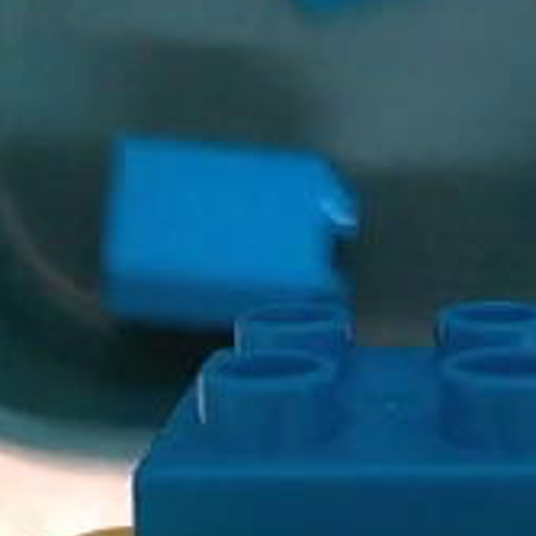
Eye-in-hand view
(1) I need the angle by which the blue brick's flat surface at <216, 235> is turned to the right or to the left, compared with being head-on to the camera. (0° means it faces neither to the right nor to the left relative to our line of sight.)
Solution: 2 degrees to the left
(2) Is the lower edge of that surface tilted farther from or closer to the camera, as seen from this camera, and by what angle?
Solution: 2 degrees closer to the camera
